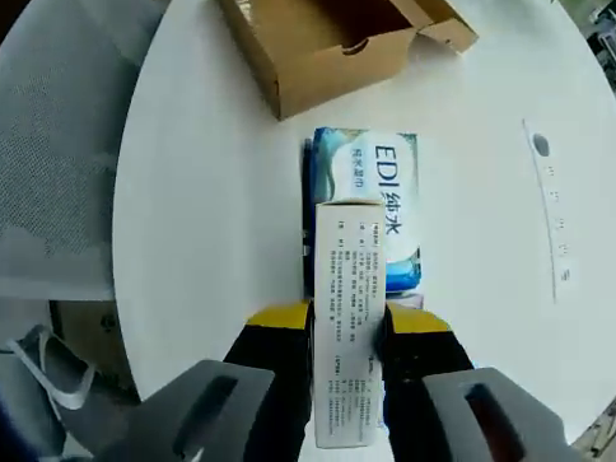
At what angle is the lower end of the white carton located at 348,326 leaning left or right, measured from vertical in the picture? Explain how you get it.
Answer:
Ends: lower 346,448; upper 349,200
Result: Left by 1 degree
